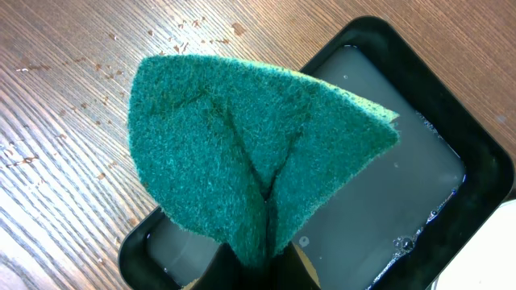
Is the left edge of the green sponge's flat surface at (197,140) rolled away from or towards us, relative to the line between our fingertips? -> away
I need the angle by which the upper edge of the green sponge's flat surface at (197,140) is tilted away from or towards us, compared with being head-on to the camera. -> 8 deg towards
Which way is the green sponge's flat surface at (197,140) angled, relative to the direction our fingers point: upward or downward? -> up
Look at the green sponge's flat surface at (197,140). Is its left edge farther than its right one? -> yes
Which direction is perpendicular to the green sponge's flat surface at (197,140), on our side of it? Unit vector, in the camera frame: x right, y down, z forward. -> (-0.16, 0.14, -0.98)
